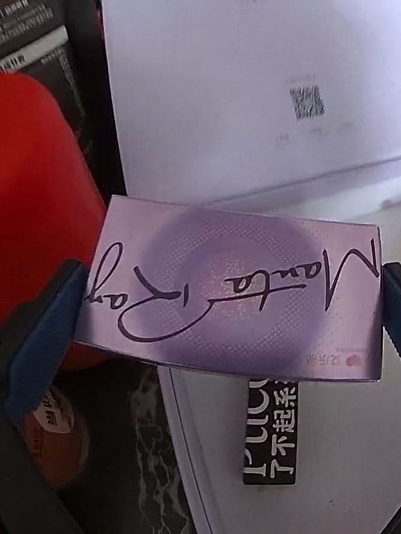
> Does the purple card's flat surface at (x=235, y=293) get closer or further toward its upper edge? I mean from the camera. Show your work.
Normal (right, down, forward): (-0.08, -0.30, -0.95)
Result: further
